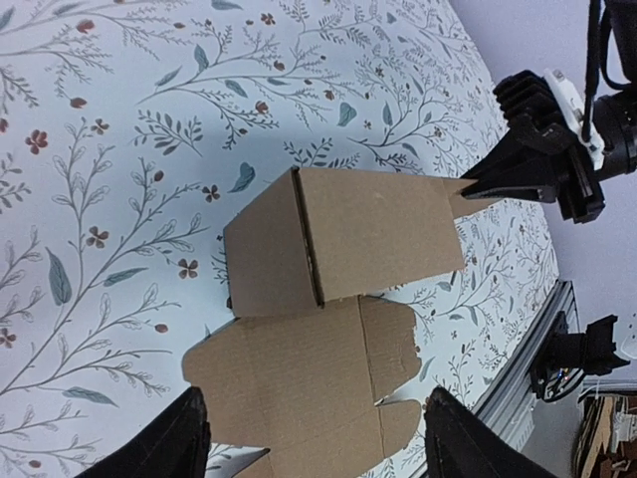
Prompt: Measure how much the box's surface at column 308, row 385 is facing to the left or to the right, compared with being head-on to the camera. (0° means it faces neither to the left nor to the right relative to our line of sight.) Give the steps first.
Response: Normal (right, down, forward): (0.53, -0.19, -0.82)
Result: 31° right

